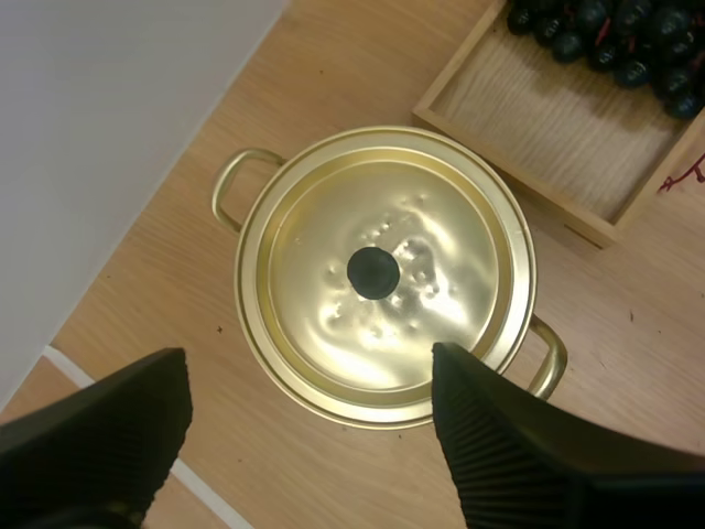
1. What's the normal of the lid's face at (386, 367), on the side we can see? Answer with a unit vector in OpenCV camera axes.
[-0.20, -0.07, -0.98]
